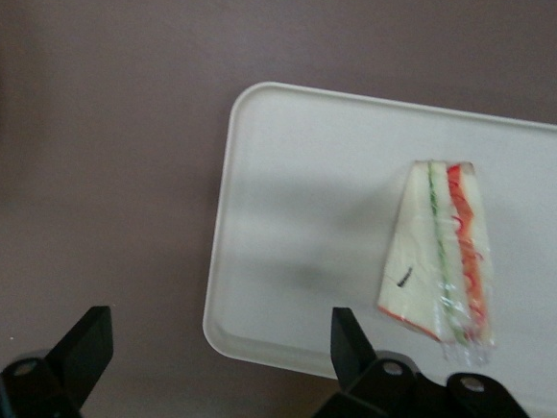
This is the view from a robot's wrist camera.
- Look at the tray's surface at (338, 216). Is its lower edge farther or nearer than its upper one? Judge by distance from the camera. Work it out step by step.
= Normal (right, down, forward): (-0.05, 0.25, -0.97)
Result: Farther.
